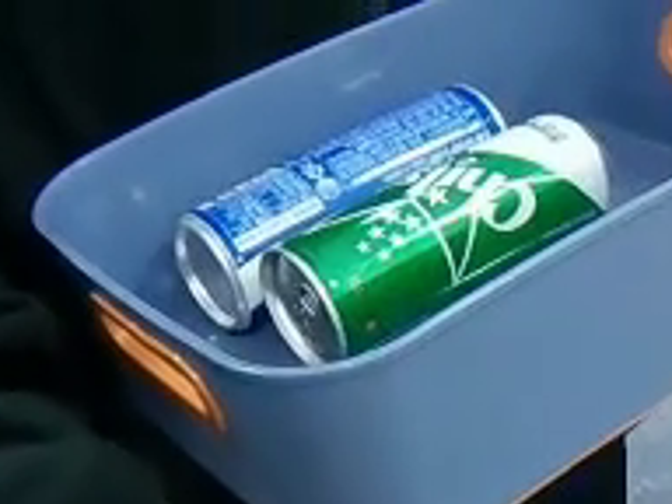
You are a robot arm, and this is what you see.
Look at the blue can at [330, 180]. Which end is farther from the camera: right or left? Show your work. Ends: left [174, 272]; right [490, 96]
Axis, right to left (right, down, forward): (-0.75, 0.46, -0.47)
Result: The right end.
